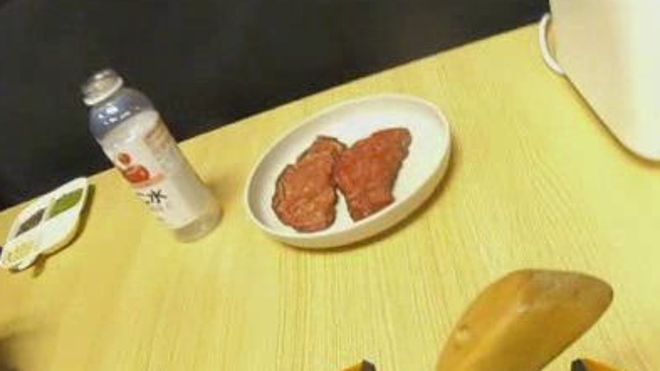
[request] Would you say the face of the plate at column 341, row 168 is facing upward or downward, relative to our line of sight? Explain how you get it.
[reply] Normal (right, down, forward): x=-0.38, y=-0.67, z=-0.64
Result: up
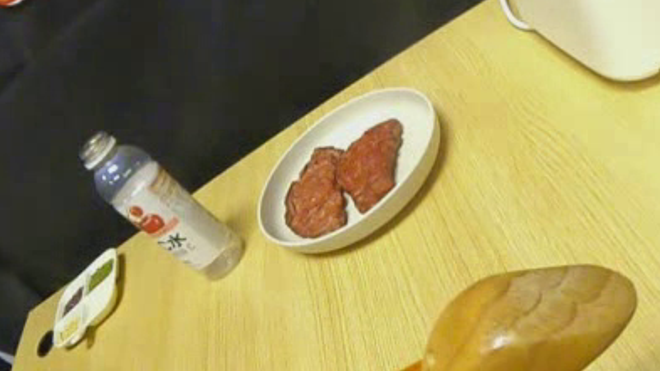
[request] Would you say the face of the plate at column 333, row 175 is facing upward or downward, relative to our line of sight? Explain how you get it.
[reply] Normal (right, down, forward): x=-0.60, y=-0.60, z=-0.53
Result: up
